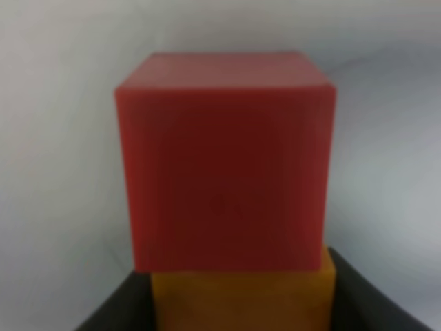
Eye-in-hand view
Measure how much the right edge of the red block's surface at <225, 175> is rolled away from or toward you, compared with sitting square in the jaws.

away by 1°

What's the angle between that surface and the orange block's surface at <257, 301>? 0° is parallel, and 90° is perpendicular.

2°

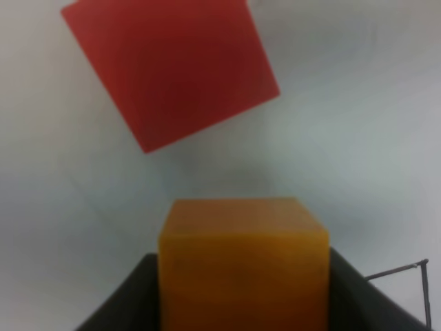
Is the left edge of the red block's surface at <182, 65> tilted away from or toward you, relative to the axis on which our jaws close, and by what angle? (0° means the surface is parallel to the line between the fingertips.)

toward by 6°

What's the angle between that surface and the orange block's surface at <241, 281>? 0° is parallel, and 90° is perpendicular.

20°

